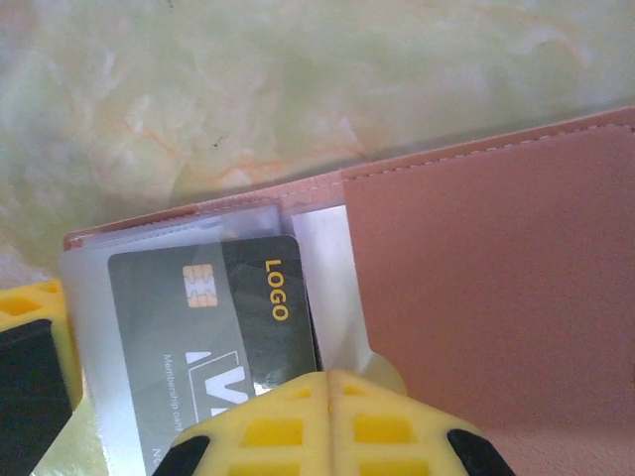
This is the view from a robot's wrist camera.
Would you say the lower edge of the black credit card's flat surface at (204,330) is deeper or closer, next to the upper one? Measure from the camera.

deeper

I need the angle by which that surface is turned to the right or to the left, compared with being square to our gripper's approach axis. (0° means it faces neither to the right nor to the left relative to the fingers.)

10 deg left

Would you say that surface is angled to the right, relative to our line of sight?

nope

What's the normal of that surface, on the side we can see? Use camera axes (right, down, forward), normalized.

[-0.19, 0.10, -0.98]

